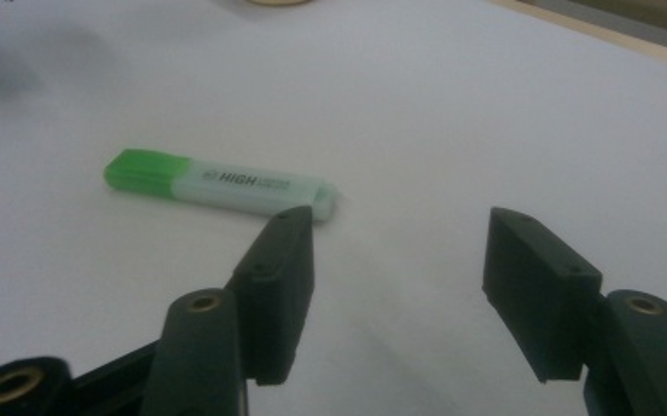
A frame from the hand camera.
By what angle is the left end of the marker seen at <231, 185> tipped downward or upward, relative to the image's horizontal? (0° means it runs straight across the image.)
up by 7°
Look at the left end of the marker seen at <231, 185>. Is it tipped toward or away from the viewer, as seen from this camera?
away
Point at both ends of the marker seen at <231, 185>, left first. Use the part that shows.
<104, 170> and <336, 199>
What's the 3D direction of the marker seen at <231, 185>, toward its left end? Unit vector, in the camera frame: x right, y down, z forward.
[-0.98, -0.12, 0.16]
